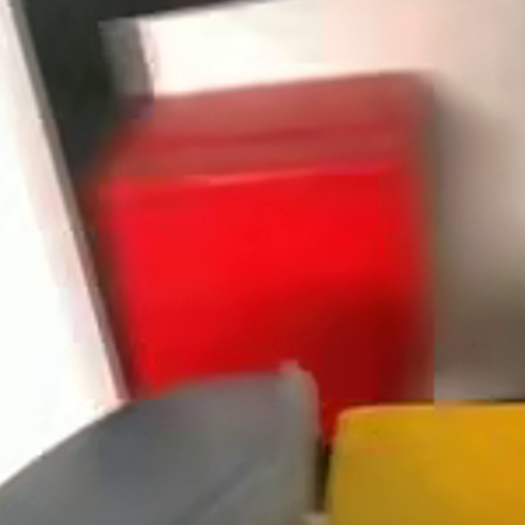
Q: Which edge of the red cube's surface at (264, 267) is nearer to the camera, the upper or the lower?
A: the upper edge
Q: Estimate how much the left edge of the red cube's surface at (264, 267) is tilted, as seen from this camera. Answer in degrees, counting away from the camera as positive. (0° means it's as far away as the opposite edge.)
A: 5
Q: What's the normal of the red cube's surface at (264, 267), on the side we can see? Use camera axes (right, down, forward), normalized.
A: x=-0.08, y=0.37, z=-0.93
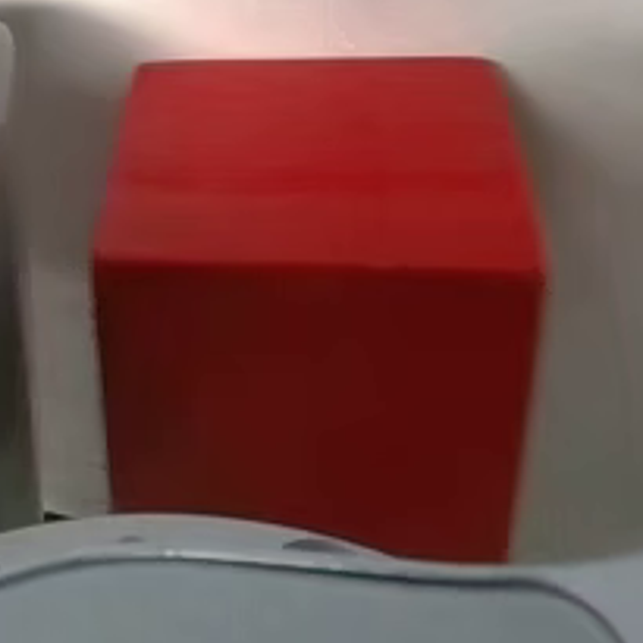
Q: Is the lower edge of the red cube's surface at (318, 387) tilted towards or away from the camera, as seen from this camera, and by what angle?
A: away from the camera by 40 degrees
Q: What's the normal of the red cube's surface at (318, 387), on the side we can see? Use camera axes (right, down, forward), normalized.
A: x=0.00, y=0.60, z=-0.80
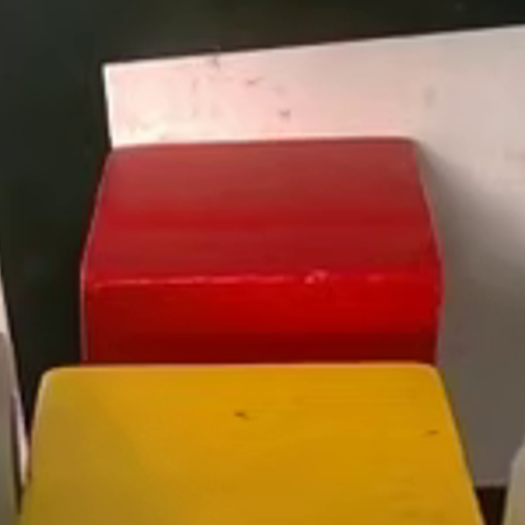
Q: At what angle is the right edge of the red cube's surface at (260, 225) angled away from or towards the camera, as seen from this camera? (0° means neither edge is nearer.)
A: 0 degrees
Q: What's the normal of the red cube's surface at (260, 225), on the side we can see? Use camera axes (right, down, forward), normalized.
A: x=0.00, y=-0.89, z=-0.45
